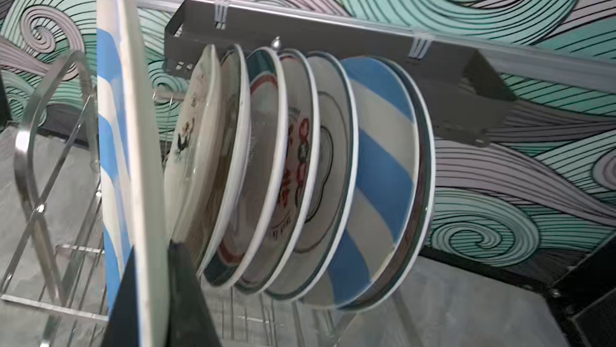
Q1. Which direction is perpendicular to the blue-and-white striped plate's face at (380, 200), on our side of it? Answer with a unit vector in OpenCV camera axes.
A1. [-0.81, -0.29, -0.52]

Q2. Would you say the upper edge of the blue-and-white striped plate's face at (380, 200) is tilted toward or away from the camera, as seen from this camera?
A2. Away.

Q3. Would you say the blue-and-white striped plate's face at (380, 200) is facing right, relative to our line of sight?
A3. Nope.

